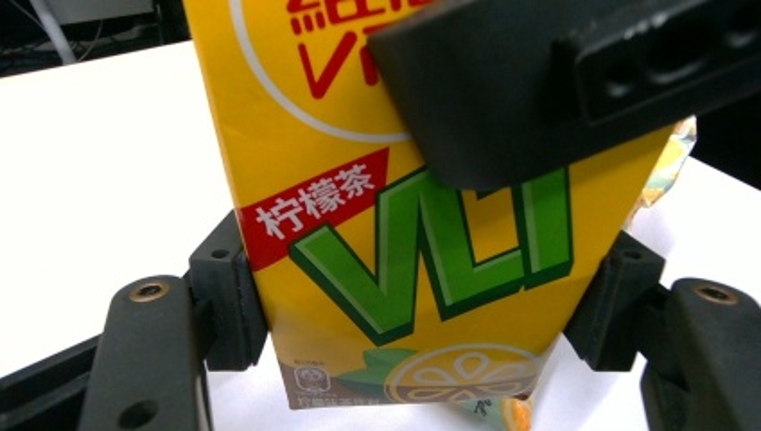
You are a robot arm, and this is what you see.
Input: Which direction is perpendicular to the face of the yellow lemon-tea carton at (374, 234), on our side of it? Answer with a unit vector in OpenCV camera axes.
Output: (0.04, 0.59, -0.80)
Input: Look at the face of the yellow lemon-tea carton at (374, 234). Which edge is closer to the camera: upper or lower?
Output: the upper edge
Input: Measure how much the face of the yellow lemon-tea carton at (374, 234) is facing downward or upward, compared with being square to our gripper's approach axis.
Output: downward by 19°
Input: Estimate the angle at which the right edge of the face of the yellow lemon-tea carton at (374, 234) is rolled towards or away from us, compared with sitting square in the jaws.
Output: away from us by 2°
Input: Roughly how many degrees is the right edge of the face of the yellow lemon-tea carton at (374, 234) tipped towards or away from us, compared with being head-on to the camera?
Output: away from us by 2°
